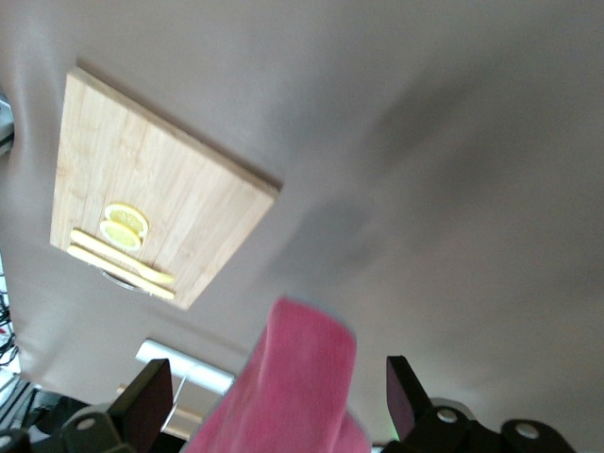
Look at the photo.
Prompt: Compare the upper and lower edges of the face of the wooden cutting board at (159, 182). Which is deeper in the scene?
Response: the lower edge

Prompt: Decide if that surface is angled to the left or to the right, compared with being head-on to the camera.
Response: to the left

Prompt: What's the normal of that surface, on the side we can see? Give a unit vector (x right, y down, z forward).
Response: x=-0.20, y=0.68, z=-0.71

